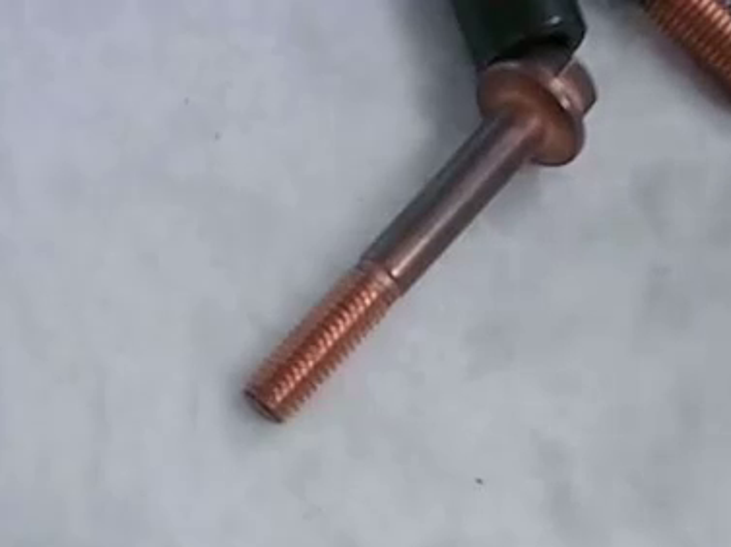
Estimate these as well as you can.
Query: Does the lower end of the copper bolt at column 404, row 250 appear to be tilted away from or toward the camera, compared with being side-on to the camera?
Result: Toward the camera
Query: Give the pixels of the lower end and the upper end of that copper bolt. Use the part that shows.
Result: column 259, row 411 and column 576, row 60
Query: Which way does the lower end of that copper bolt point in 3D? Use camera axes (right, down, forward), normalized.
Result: [-0.63, 0.70, -0.34]
